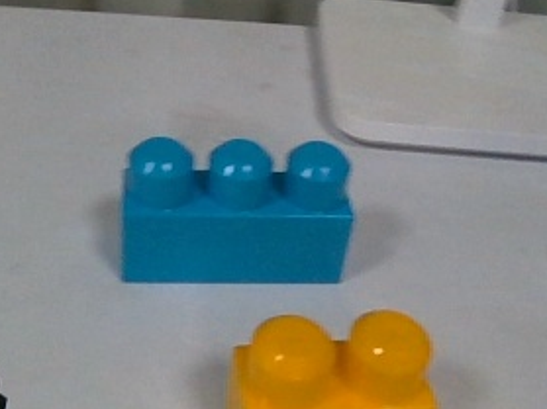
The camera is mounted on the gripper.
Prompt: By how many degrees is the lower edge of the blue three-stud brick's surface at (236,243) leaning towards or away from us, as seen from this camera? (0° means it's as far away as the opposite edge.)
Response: away by 42 deg

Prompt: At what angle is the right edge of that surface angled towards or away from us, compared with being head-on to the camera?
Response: away by 5 deg

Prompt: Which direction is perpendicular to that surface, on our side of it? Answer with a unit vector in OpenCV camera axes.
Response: (0.11, 0.63, -0.77)

